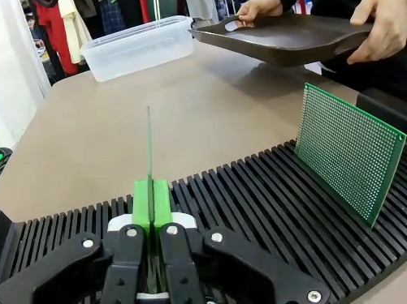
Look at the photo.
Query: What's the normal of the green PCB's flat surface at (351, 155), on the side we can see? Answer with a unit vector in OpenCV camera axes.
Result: x=-0.95, y=0.11, z=-0.28
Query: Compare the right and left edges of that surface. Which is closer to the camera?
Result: right
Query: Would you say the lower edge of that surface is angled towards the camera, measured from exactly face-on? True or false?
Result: false
